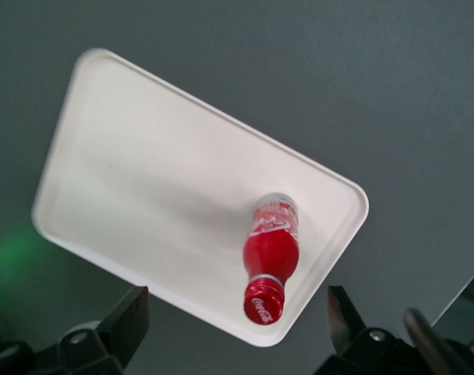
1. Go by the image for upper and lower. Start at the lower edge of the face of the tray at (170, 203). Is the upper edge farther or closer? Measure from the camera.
Closer
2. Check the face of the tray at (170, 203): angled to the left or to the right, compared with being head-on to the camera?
Left
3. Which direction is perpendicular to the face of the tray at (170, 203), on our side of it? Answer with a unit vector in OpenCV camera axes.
x=-0.14, y=0.25, z=-0.96
